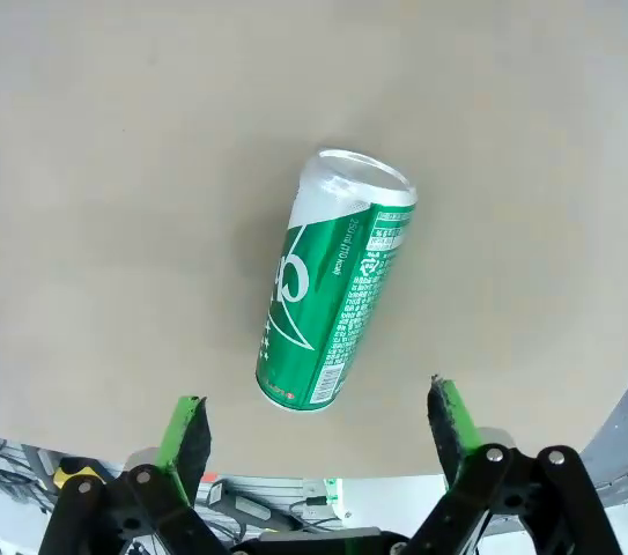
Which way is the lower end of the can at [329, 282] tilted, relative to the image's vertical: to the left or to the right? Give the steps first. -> Ends: lower [290, 409]; upper [367, 156]
Result: to the left
